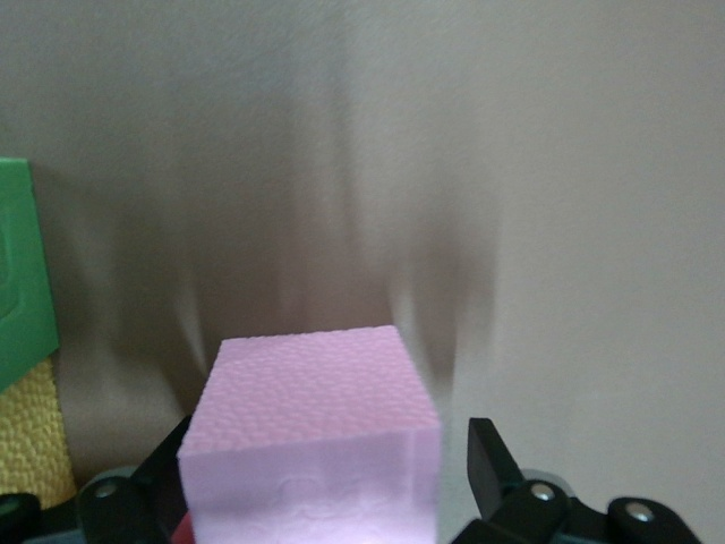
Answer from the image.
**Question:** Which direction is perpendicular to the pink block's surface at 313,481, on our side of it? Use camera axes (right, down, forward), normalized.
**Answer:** x=0.13, y=0.28, z=-0.95

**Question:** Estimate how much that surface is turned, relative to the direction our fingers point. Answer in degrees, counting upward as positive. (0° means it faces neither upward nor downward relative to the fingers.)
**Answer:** -12

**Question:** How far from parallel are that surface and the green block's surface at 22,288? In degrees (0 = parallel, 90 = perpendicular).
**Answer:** 86°

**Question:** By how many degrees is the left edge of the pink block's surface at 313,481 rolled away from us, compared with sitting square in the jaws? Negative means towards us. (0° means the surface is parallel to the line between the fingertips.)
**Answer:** -8

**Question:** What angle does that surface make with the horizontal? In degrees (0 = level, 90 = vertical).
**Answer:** 2°

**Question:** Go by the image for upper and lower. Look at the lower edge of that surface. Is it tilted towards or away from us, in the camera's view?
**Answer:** away from us

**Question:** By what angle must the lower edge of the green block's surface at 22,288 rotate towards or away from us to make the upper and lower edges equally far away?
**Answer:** 0°

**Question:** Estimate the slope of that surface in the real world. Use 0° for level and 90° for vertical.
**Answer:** 87°

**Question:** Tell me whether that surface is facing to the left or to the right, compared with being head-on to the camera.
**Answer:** to the right

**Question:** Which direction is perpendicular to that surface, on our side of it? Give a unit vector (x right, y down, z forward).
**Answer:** x=1.00, y=0.00, z=0.07

